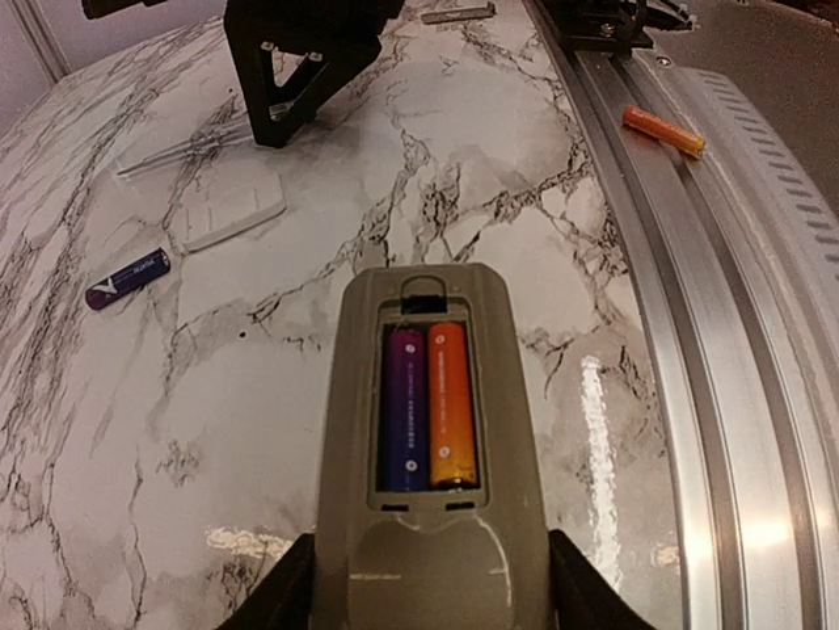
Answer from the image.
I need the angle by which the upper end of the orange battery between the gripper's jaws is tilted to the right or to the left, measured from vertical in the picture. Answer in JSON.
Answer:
{"direction": "left", "degrees": 3}
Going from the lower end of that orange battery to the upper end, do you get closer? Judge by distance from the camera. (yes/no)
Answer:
No.
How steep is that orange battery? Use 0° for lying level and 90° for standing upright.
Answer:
9°.
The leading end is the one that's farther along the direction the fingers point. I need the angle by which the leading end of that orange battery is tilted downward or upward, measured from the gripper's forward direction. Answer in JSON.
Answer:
{"direction": "up", "degrees": 24}
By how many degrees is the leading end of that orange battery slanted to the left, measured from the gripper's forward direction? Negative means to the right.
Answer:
1
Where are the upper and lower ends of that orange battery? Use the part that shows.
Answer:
(445, 323) and (454, 488)
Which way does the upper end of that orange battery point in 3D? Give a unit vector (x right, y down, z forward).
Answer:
[-0.01, -0.73, 0.69]
